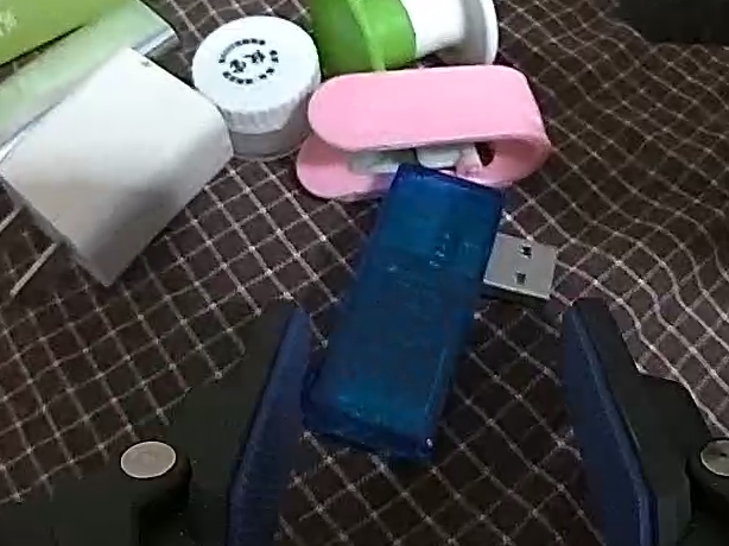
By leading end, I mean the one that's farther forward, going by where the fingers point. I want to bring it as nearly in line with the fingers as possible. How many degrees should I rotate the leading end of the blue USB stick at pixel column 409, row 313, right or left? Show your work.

Ends: upper column 455, row 176; lower column 363, row 450
Axis, lower to upper (right, down, forward): [0.33, -0.86, 0.40]
Fingers: [0.07, -0.45, 0.89]
Result: Turn it 20 deg left.

